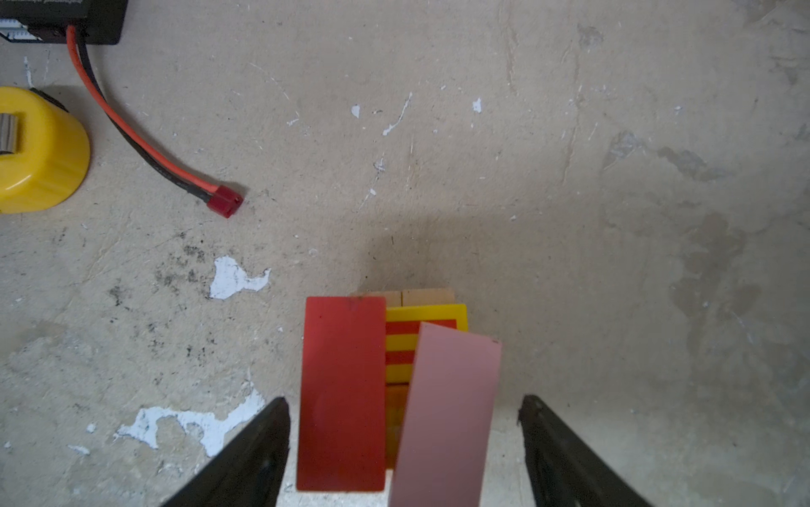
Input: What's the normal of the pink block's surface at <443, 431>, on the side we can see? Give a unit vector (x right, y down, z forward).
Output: (0.04, -0.18, -0.98)
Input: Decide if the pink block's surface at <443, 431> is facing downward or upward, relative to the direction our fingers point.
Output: Upward.
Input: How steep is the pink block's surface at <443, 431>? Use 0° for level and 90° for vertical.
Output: 2 deg.
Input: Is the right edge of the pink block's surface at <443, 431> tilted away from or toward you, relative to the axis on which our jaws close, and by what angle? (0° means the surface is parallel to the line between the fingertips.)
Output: Away from me by 2 deg.
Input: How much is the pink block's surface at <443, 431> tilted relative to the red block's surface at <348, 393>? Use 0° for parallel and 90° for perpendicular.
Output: 2 deg.
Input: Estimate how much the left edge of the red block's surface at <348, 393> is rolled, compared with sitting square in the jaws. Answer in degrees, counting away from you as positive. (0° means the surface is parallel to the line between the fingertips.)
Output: 0
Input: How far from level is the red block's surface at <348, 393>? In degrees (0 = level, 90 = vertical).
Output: 2 deg.
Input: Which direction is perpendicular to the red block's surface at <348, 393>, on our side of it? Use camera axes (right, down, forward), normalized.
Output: (0.01, -0.21, -0.98)
